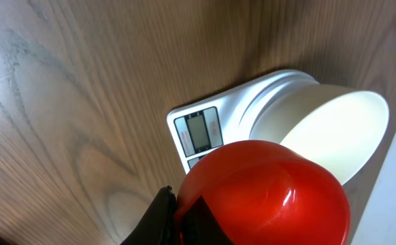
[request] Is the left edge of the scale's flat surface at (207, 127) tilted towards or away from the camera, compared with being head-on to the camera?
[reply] Towards
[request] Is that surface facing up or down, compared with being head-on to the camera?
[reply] Down
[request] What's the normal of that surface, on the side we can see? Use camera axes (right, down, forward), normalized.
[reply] x=0.26, y=0.53, z=-0.80
